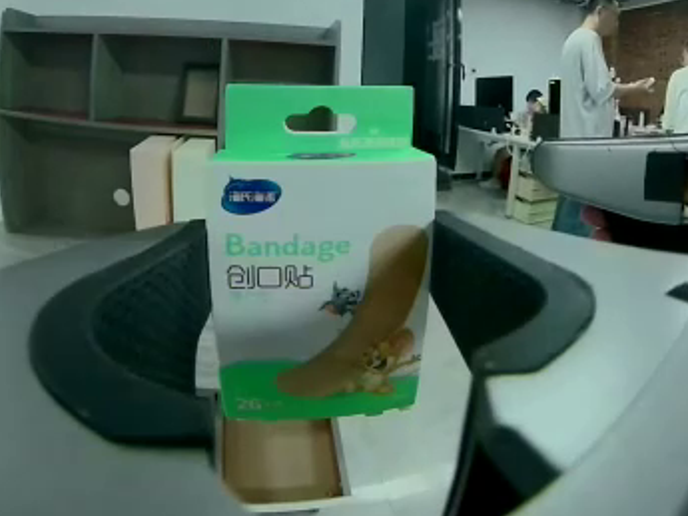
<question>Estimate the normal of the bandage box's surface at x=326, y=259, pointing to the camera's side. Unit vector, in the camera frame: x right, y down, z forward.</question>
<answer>(0.17, 0.41, -0.90)</answer>
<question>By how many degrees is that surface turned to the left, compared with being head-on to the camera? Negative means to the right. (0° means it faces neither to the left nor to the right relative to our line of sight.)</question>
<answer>-7</answer>
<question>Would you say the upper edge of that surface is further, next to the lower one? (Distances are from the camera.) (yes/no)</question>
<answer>No.</answer>
